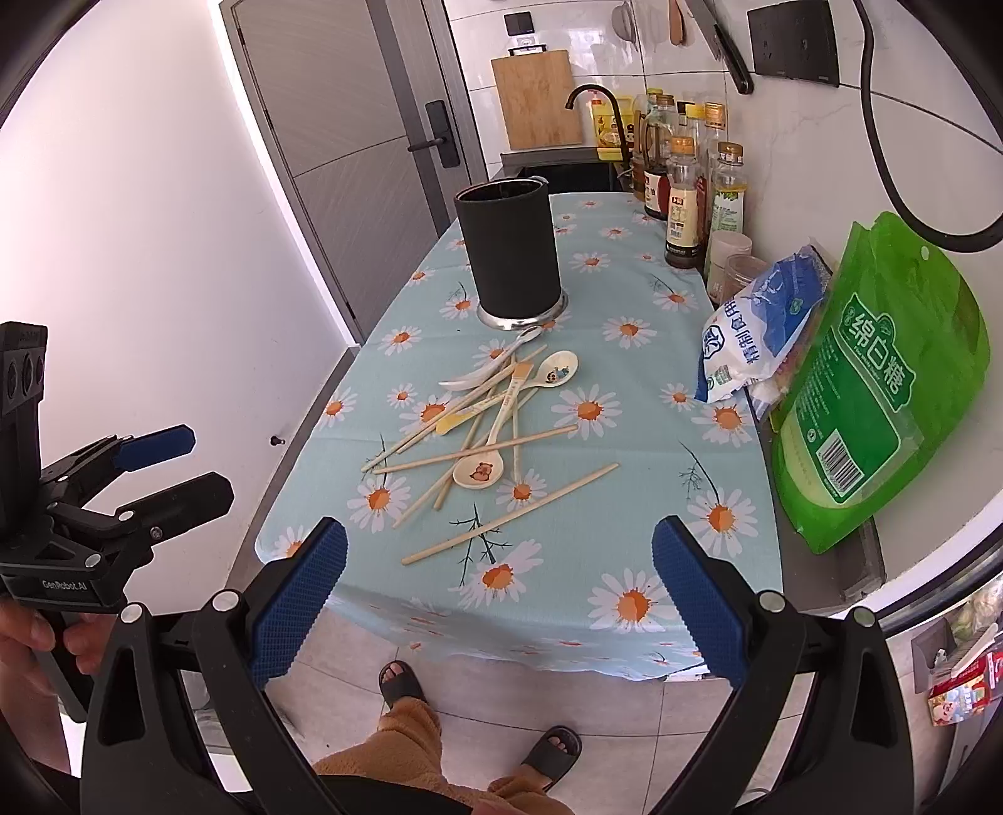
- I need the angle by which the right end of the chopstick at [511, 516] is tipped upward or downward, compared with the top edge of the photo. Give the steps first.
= Ends: right [618, 463]; left [401, 563]
Result: up by 25 degrees
